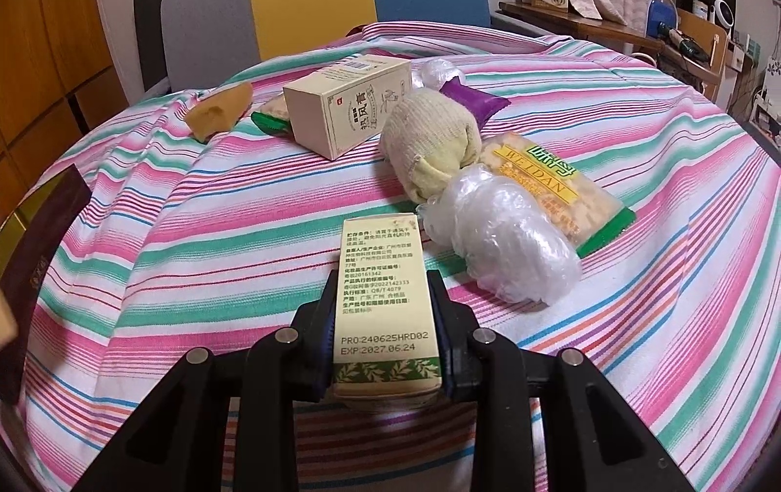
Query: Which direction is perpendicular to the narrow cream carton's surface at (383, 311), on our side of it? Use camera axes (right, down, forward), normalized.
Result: [-0.10, -0.66, -0.74]
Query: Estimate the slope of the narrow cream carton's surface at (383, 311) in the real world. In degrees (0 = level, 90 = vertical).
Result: 2°
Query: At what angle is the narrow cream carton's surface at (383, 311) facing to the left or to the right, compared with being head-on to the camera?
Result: 7° left
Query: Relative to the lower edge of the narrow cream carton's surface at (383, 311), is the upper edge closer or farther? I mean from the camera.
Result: farther
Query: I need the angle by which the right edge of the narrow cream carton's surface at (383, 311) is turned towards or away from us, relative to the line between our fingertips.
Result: 7° towards
